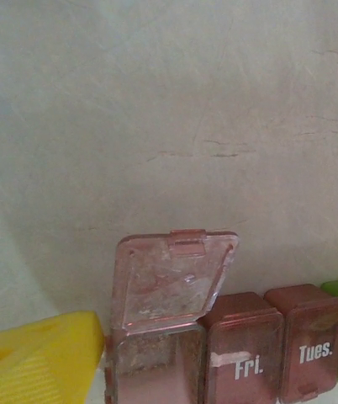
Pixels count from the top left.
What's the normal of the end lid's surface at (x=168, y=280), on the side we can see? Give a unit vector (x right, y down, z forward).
[0.13, 0.42, -0.90]
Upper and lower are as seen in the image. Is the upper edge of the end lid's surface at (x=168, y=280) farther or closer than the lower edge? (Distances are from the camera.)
Closer.
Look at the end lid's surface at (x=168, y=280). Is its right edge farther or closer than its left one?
Farther.
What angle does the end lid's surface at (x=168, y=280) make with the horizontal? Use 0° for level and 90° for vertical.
17 degrees.
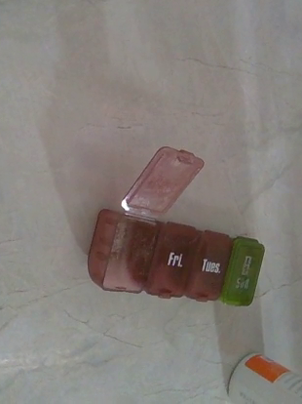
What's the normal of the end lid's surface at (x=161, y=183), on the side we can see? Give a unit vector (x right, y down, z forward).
[0.35, 0.68, -0.65]
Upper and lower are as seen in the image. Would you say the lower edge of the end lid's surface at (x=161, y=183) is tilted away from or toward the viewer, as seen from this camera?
Away from the viewer.
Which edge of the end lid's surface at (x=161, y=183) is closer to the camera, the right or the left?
The left edge.
